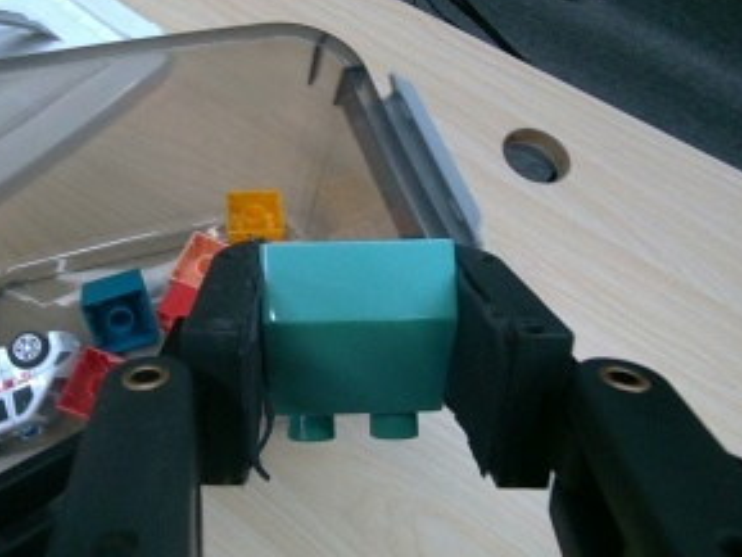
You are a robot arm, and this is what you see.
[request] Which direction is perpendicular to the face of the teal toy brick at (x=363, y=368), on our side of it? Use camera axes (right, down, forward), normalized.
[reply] [0.12, 0.39, -0.91]
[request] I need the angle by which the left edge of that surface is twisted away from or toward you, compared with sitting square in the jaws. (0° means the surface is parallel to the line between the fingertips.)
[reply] Toward by 1 deg.
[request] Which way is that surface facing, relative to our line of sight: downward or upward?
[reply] Down.
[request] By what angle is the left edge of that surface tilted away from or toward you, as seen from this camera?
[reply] Toward by 7 deg.
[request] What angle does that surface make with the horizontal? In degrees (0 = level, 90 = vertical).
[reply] 49 deg.
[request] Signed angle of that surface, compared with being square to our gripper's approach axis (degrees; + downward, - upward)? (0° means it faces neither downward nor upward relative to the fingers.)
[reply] 2
